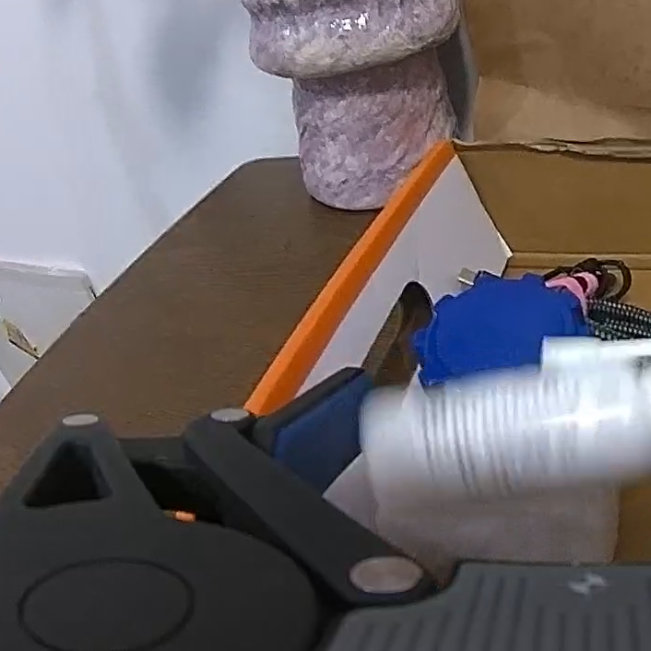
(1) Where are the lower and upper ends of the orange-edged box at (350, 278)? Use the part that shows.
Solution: (257, 417) and (448, 142)
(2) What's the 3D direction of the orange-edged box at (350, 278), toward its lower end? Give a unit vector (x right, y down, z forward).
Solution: (-0.43, 0.62, -0.66)
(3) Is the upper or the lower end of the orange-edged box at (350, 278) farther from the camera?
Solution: upper
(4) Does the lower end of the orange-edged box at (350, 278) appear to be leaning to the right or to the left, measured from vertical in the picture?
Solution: left
